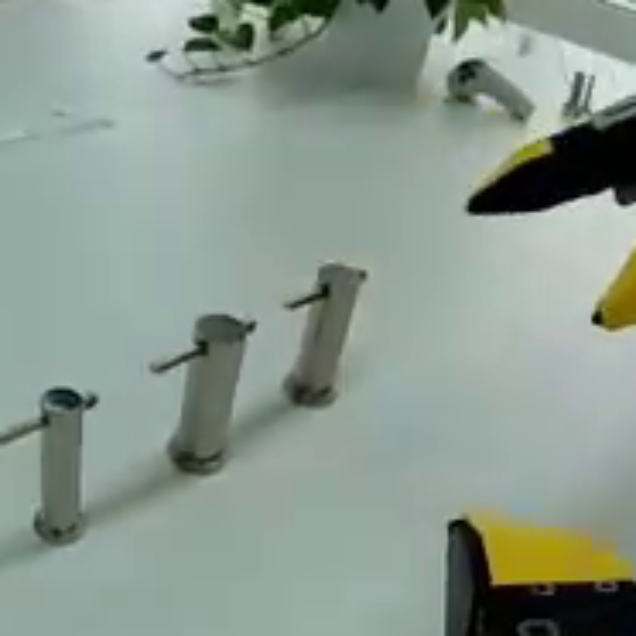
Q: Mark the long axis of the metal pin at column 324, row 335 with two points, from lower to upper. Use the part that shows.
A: column 305, row 405 and column 341, row 264
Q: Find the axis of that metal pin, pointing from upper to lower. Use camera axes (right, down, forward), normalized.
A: (-0.20, 0.86, 0.47)
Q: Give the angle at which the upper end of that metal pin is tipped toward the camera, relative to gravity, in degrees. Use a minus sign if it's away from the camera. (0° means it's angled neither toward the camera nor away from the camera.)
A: -3
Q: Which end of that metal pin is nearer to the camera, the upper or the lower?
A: upper
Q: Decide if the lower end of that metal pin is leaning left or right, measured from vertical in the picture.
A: left
